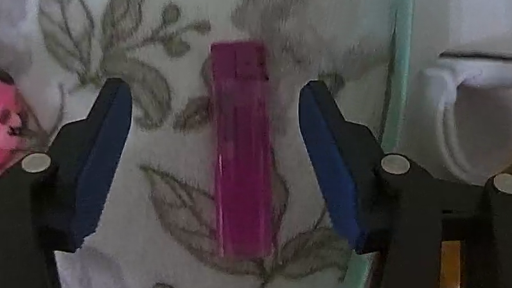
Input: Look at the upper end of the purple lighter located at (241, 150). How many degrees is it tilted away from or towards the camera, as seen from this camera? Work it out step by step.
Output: Ends: upper (237, 41); lower (245, 257)
Axis, lower to upper (right, down, forward): x=-0.05, y=-1.00, z=-0.02
Result: Towards the camera by 2°
